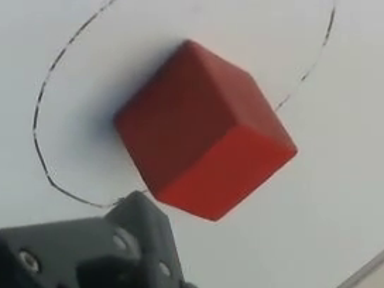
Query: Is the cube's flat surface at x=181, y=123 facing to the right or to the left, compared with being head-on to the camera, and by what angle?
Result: 42° to the left.
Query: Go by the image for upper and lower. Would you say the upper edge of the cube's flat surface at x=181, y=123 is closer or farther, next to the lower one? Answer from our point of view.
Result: Farther.
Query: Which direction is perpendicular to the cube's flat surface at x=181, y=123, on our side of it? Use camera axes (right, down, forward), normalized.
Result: [-0.63, -0.23, -0.74]
